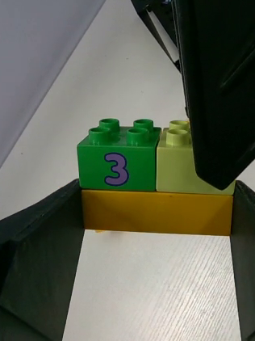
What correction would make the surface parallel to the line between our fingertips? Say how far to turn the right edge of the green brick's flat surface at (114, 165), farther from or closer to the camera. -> turn it 5° farther from the camera
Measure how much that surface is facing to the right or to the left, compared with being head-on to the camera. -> 15° left
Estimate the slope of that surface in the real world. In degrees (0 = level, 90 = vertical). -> 46°
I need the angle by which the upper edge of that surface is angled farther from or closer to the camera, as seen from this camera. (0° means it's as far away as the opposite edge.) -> 21° closer
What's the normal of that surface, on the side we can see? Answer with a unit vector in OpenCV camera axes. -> x=-0.20, y=0.37, z=-0.91
